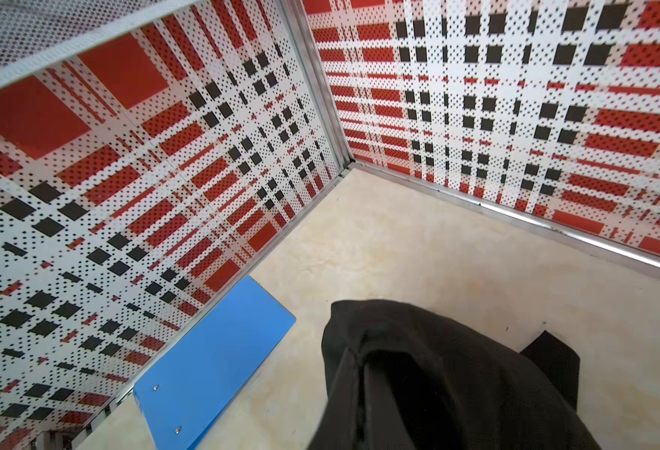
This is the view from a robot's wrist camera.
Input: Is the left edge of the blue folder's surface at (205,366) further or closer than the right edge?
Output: further
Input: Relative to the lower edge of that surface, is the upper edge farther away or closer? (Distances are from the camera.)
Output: farther away
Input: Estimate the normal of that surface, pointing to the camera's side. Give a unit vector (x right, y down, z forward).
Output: x=-0.28, y=-0.68, z=-0.68
